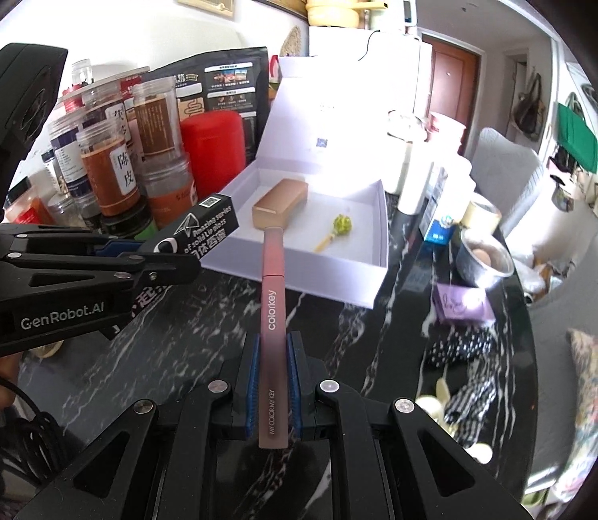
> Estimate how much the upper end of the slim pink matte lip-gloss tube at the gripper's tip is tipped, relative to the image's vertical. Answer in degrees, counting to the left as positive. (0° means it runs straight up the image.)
0
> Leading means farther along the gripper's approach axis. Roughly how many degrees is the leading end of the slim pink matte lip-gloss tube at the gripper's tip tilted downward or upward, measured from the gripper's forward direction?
Up by 43 degrees.
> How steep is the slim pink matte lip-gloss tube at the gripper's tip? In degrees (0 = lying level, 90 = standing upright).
10 degrees.
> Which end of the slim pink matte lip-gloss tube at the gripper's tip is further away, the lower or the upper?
Upper.
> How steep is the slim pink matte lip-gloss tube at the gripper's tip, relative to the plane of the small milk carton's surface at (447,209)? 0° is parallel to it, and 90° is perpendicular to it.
71 degrees.
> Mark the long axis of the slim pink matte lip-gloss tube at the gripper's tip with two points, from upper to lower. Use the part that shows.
(272,227) and (273,448)
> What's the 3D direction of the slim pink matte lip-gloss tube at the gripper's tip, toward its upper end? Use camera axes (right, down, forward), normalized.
[-0.06, -0.82, 0.57]
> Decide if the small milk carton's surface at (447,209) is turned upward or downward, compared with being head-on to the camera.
Down.
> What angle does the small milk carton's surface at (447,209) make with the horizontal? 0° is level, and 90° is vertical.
88 degrees.
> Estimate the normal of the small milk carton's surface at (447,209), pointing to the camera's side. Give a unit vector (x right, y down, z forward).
[-0.19, 0.66, -0.73]
